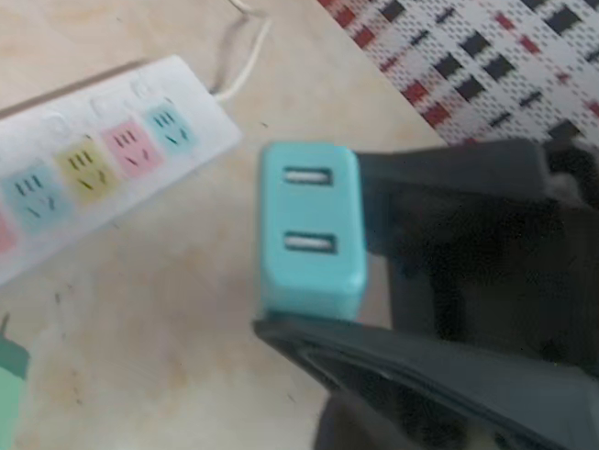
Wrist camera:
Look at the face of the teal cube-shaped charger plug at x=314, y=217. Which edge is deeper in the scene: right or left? right
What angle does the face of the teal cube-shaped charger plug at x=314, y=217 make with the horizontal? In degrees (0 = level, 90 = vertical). 38°
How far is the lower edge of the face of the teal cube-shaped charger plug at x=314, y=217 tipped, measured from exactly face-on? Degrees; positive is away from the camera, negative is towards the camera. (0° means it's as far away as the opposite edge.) -21
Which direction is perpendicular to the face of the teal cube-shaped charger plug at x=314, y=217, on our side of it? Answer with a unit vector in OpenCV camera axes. [0.13, -0.35, -0.93]
